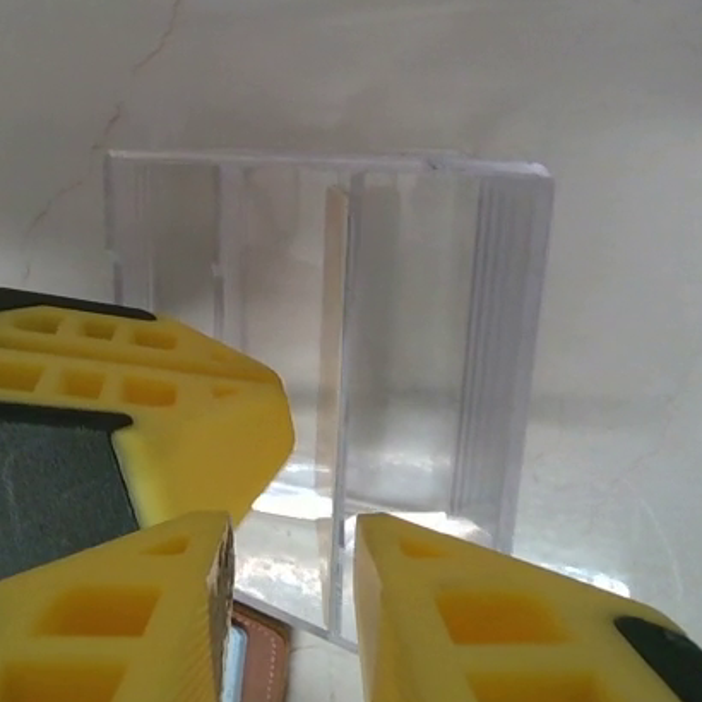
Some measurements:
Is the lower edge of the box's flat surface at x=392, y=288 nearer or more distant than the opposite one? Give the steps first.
Normal (right, down, forward): x=-0.29, y=0.25, z=-0.92
Result: more distant
